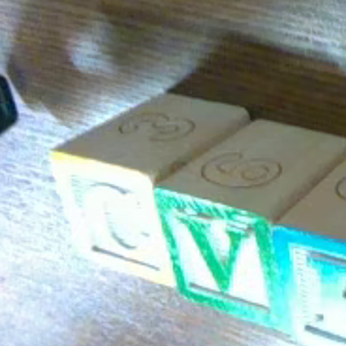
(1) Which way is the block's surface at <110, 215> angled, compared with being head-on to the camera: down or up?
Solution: down
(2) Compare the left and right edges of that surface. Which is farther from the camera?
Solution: left
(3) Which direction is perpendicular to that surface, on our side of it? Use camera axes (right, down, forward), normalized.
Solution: x=-0.70, y=0.48, z=-0.53
